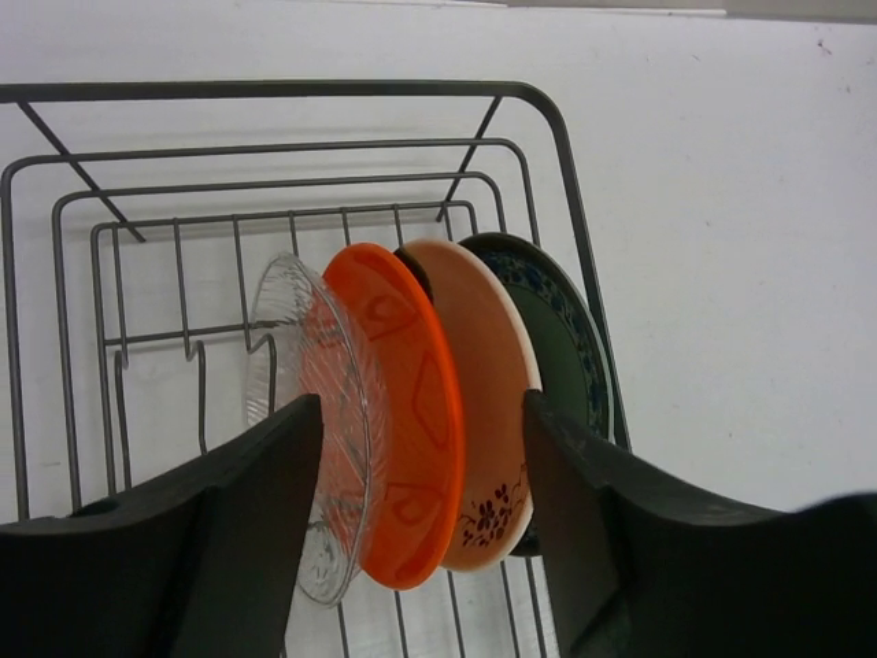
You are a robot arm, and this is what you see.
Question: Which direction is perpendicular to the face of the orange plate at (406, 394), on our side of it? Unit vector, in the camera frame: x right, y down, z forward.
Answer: (-0.82, 0.07, -0.57)

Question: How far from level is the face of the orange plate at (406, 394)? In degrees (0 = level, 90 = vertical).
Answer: 70°

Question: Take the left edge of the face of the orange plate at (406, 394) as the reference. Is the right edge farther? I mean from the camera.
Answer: No

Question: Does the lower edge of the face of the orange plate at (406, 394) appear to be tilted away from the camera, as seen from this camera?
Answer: Yes

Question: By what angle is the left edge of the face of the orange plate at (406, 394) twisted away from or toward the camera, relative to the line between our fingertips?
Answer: 54° away

